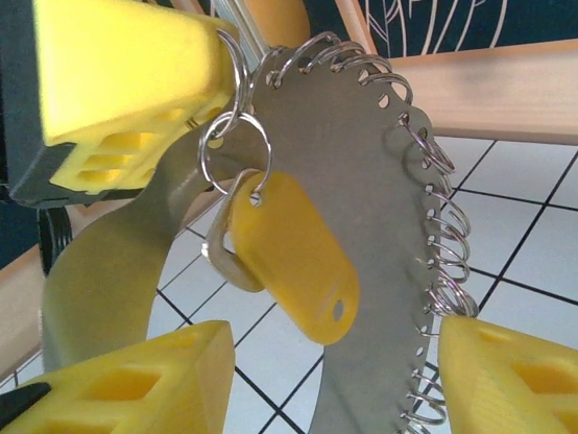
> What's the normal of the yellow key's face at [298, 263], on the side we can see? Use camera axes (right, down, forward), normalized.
[0.57, -0.07, -0.82]
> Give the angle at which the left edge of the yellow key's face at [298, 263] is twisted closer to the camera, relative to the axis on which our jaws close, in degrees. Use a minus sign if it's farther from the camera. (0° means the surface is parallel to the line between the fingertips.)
41
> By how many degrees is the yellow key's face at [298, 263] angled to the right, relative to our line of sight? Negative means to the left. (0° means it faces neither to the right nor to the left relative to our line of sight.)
36
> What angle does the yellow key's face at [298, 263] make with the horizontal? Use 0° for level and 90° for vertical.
78 degrees.
